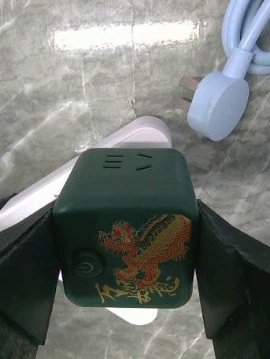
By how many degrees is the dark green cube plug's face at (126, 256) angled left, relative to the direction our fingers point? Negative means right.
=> 2
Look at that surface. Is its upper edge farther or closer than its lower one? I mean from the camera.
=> closer
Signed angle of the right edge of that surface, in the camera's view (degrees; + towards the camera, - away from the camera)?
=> 5
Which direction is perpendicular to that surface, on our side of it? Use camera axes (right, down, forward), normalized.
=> [-0.05, 0.47, -0.88]
